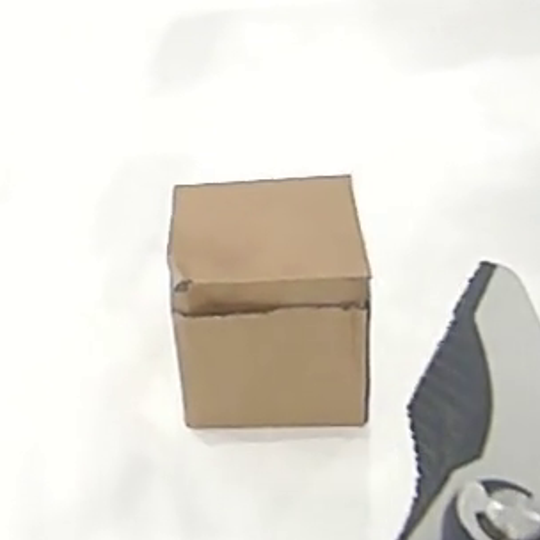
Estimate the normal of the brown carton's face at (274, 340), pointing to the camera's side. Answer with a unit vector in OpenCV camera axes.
(0.04, 0.67, -0.74)
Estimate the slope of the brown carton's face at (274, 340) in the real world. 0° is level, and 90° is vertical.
86 degrees
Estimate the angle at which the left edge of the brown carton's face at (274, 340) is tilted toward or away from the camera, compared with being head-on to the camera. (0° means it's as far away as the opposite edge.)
3 degrees toward
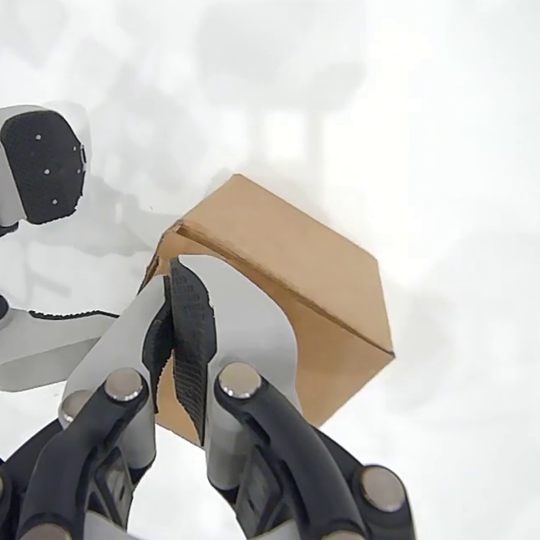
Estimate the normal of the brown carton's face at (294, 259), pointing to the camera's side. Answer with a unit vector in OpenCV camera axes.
(0.52, -0.75, -0.42)
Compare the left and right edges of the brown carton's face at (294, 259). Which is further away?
Right
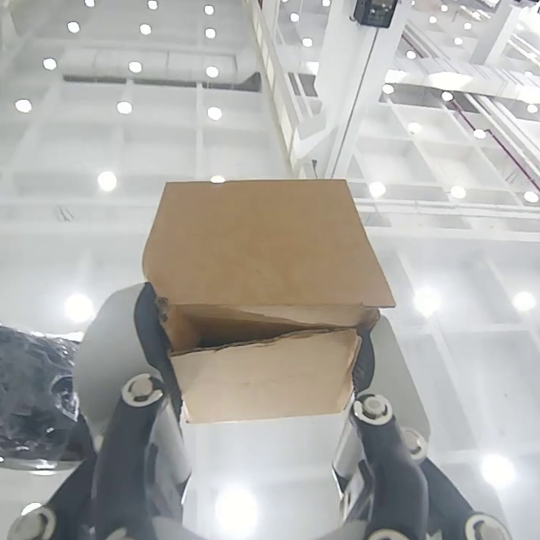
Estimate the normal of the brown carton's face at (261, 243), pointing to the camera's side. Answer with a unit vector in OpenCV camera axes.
(0.05, -0.75, -0.66)
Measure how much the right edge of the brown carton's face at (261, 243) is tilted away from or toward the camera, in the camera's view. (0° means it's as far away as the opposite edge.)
3 degrees away
